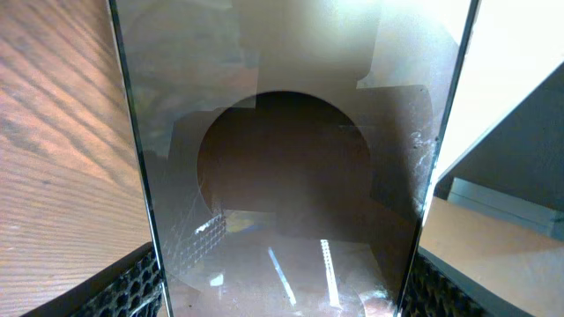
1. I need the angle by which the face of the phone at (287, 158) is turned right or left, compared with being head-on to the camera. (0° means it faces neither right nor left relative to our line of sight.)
1 deg left
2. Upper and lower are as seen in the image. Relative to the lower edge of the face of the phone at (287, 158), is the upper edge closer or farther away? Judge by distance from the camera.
closer
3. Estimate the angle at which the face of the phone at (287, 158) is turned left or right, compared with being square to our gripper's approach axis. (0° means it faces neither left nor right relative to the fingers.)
1 deg left
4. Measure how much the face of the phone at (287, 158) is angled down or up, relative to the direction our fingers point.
5 deg up
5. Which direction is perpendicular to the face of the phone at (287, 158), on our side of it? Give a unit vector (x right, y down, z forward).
[-0.03, 0.36, -0.93]
